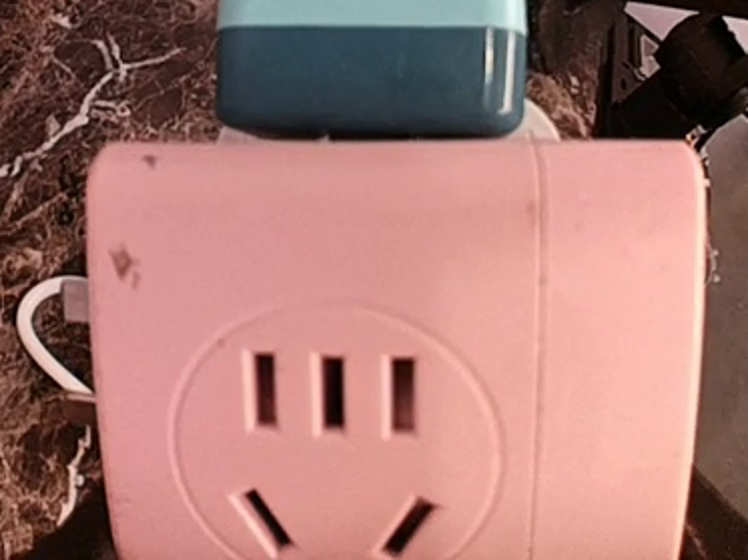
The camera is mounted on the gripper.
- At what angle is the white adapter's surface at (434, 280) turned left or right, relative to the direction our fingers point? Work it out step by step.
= Normal (right, down, forward): x=-0.07, y=0.16, z=-0.98
Fingers: x=0.02, y=-0.65, z=0.76
Result: Left by 2°.
